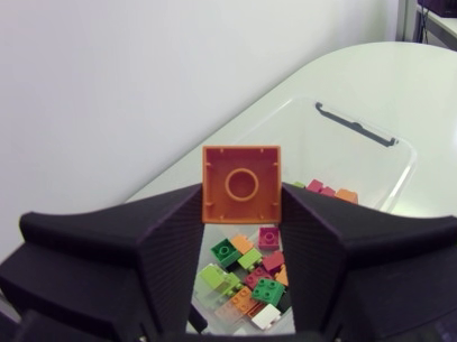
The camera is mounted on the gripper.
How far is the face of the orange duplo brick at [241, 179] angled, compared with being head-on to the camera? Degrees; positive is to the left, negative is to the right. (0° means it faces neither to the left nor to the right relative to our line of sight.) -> 1
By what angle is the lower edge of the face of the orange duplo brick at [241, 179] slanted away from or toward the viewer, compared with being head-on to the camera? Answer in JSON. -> {"direction": "toward", "degrees": 2}
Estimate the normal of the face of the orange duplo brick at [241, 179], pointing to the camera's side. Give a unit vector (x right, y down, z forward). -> x=-0.08, y=-0.07, z=-0.99
